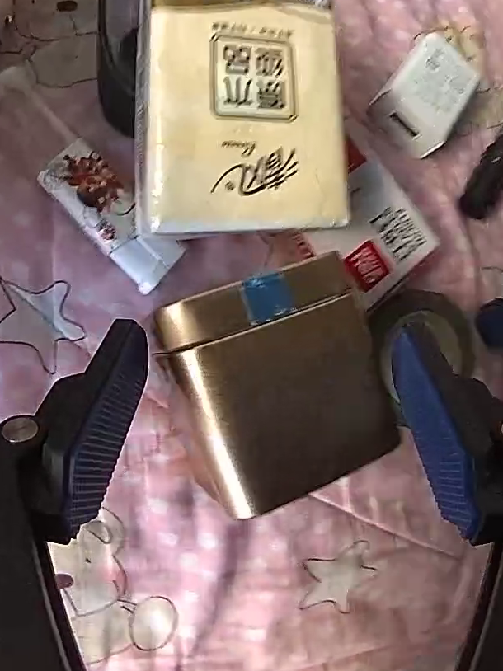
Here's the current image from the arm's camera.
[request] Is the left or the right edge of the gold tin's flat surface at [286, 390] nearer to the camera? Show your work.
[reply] Normal (right, down, forward): x=0.28, y=-0.02, z=-0.96
Result: the left edge
